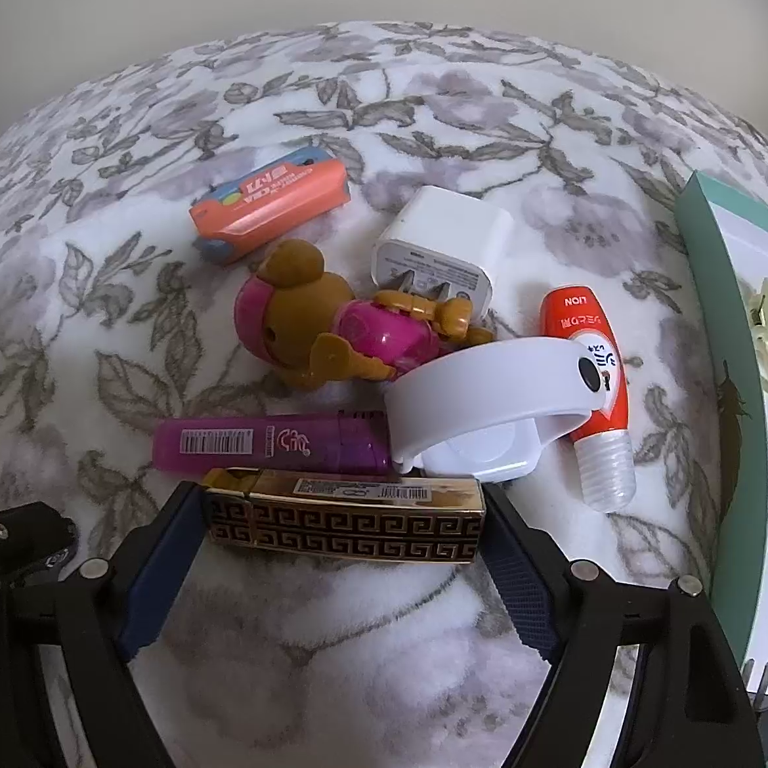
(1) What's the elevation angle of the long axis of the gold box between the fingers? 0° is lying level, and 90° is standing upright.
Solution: 1°.
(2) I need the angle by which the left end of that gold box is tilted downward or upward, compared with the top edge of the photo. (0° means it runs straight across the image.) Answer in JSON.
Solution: {"direction": "up", "degrees": 6}
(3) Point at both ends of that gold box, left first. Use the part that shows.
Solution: (200, 498) and (483, 527)
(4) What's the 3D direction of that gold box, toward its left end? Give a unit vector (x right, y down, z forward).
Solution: (-1.00, -0.06, 0.04)
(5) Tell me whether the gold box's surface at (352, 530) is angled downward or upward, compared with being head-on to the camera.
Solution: Down.
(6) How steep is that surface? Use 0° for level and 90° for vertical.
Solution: 41°.
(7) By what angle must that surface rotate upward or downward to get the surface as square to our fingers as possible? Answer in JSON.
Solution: {"turn": "up", "degrees": 3}
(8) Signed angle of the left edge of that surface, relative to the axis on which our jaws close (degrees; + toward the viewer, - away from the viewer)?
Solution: -10
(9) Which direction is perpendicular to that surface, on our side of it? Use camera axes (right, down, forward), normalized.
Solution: (-0.05, 0.31, -0.95)
